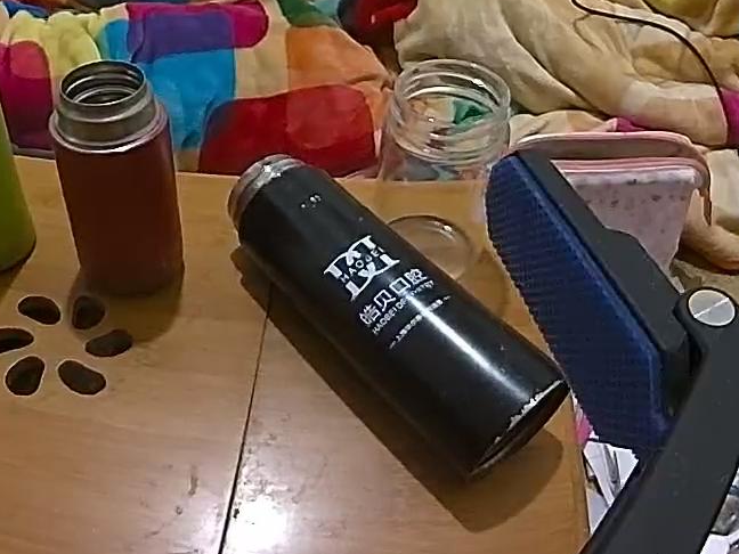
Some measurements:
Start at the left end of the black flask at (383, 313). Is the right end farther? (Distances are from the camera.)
No.
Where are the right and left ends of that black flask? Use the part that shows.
(529, 440) and (239, 178)
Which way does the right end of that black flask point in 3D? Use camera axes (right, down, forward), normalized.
[0.64, 0.59, -0.49]
